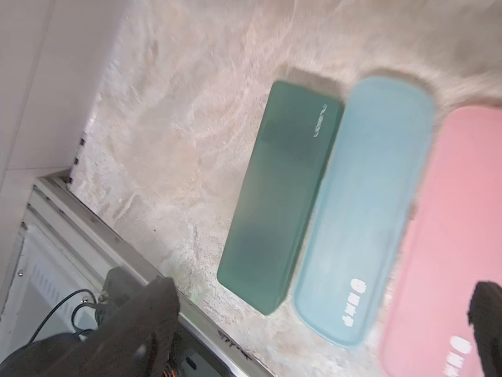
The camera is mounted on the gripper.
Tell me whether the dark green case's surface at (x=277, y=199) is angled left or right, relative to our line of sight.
Left

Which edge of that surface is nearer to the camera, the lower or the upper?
Upper

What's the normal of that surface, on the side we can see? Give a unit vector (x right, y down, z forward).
(-0.56, 0.09, -0.82)

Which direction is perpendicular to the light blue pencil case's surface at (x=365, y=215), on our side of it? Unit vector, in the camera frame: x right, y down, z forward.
(-0.60, 0.12, -0.79)

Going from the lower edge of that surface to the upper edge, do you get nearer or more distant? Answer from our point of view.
Nearer

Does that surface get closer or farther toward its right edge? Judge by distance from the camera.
Closer

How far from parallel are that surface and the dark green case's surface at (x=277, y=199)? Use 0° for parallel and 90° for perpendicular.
3°

